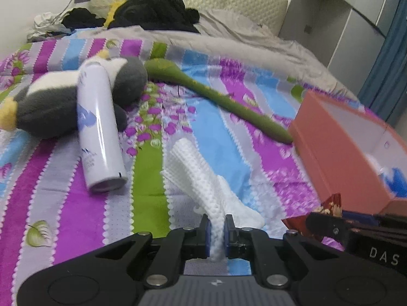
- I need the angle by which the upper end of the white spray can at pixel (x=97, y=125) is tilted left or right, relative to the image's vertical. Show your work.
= Ends: upper (x=91, y=59); lower (x=111, y=191)
Result: Left by 9 deg
